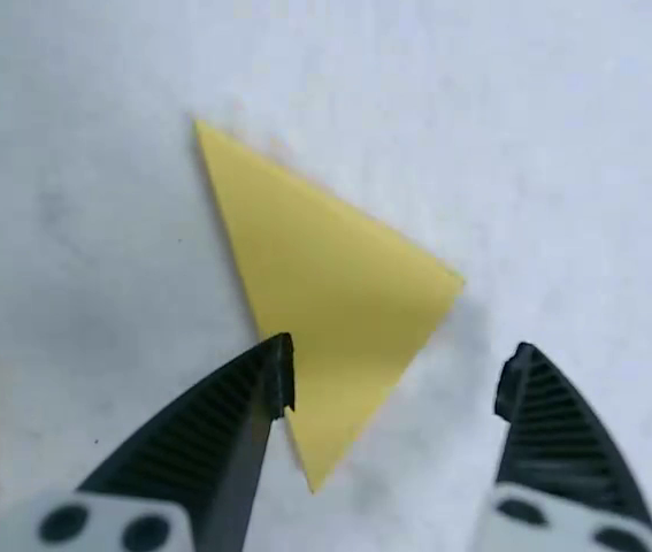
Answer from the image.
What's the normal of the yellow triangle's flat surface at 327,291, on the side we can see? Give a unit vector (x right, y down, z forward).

(-0.02, 0.22, -0.97)

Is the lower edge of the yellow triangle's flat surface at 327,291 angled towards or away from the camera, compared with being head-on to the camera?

Away.

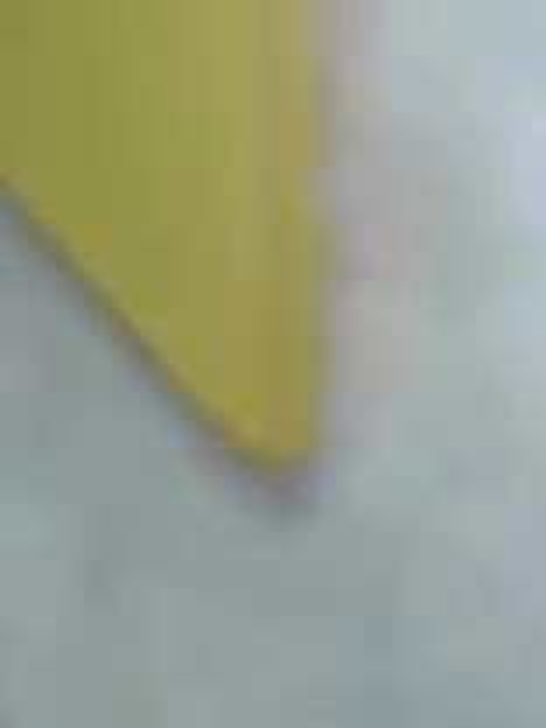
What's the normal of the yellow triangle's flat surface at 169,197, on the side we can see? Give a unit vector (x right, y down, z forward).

(-0.43, 0.07, -0.90)

